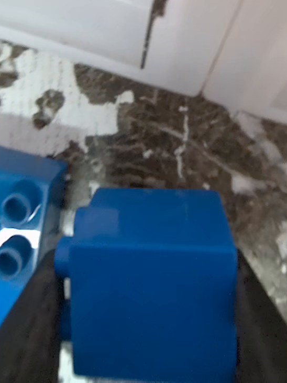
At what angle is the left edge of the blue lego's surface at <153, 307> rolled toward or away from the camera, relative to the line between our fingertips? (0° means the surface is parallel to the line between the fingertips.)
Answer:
5° away
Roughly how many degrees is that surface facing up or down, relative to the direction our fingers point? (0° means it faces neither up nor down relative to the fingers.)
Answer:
24° up
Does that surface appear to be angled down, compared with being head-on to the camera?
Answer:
Yes
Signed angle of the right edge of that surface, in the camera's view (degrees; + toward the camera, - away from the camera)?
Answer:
3
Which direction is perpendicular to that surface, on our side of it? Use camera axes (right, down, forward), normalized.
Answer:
x=-0.07, y=0.35, z=-0.93
